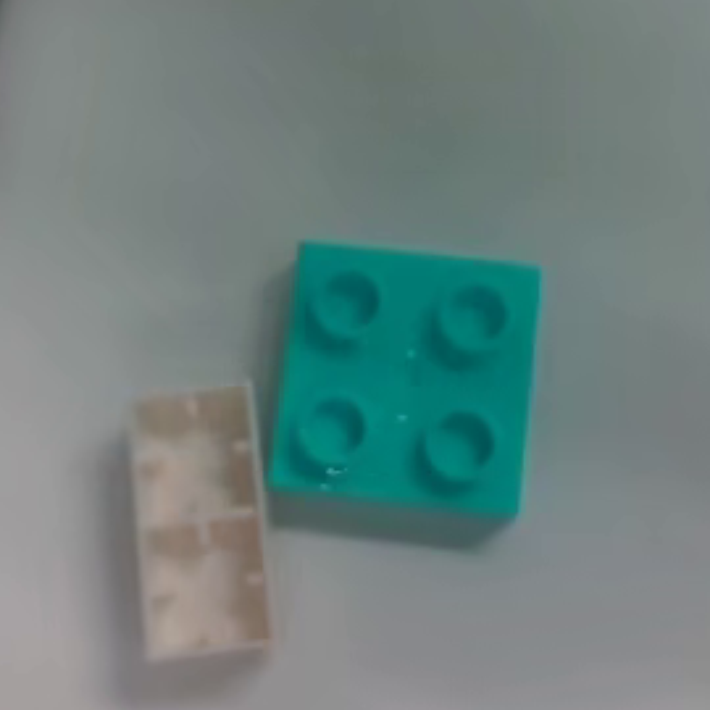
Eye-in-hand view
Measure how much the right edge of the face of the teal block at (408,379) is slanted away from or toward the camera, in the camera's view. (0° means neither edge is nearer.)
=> 1° toward the camera
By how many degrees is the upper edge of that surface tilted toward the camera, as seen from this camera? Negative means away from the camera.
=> -6
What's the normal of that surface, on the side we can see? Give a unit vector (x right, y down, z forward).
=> [-0.05, -0.12, -0.99]
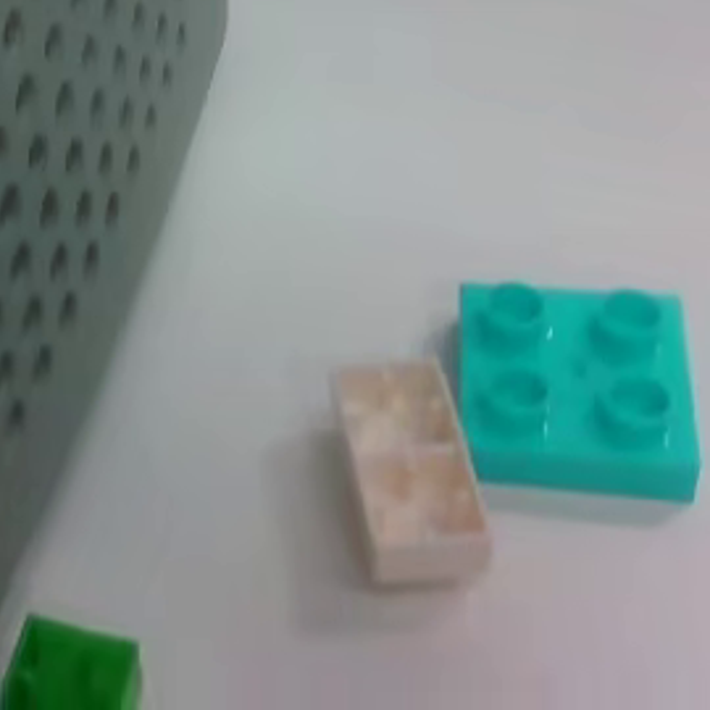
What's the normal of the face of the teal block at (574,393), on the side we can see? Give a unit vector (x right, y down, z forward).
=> [0.00, -0.62, -0.78]
